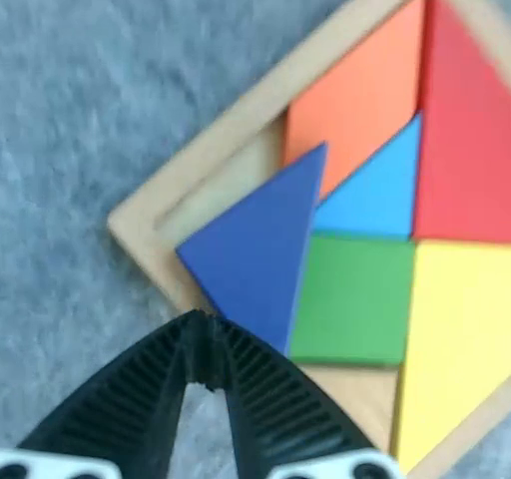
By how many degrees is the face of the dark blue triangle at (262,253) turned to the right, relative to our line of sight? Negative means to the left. 3
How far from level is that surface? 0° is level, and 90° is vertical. 6°
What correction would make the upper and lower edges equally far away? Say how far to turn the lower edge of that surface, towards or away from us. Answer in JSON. {"turn": "none", "degrees": 0}
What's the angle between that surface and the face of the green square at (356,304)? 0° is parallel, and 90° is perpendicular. 8°
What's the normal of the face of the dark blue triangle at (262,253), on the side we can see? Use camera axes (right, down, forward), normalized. (0.03, -0.04, -1.00)
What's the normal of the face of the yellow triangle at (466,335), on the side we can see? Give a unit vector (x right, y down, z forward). (0.15, 0.07, -0.99)
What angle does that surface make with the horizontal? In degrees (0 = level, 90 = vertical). 5°
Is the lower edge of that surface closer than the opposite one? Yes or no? No
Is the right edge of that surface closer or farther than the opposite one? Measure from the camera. Farther
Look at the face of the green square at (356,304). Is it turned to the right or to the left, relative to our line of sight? Right
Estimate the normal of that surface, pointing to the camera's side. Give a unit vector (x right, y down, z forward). (0.12, 0.07, -0.99)
